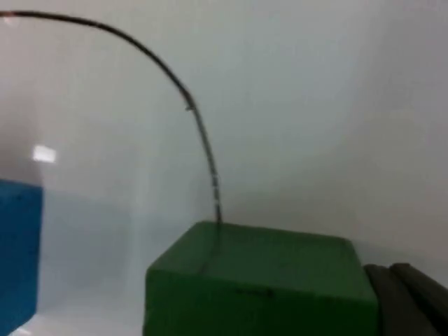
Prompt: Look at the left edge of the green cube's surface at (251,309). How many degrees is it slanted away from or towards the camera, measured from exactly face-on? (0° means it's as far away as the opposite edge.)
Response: Away from the camera by 8°

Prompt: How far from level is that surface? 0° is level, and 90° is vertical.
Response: 8°

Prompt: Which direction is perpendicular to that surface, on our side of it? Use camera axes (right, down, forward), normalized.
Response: (-0.20, -0.07, -0.98)

